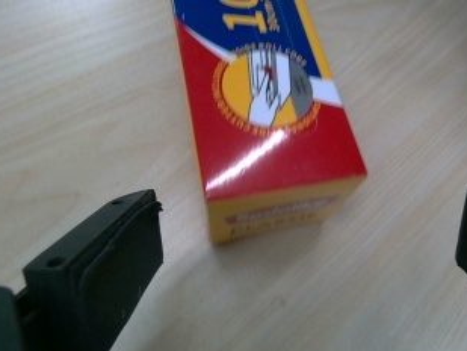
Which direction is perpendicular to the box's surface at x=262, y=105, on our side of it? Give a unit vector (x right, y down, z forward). x=0.07, y=-0.38, z=-0.92
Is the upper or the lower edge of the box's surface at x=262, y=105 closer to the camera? Lower
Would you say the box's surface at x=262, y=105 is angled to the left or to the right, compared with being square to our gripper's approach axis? Right
